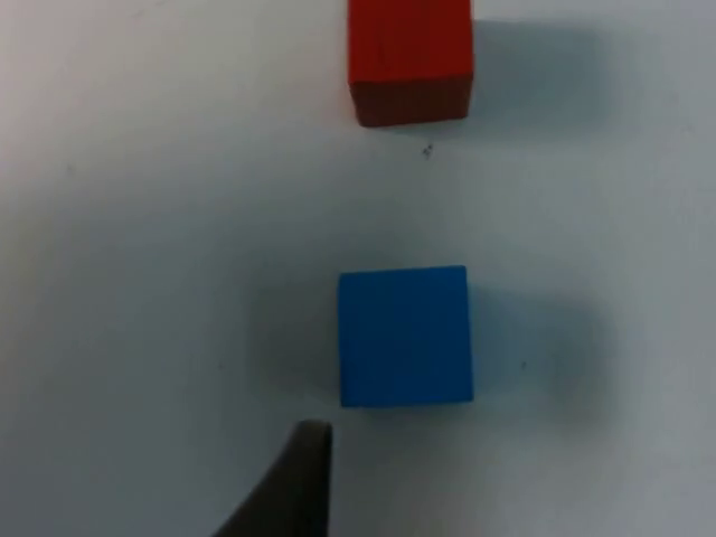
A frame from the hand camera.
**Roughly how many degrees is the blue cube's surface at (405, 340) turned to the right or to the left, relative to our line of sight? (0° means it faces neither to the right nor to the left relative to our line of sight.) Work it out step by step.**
Normal (right, down, forward): [-0.09, -0.21, -0.97]
Result: Left by 1 degree

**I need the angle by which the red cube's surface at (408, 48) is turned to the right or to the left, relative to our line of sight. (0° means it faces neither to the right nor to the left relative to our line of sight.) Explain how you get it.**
Normal (right, down, forward): [-0.10, -0.19, -0.98]
Result: Left by 2 degrees

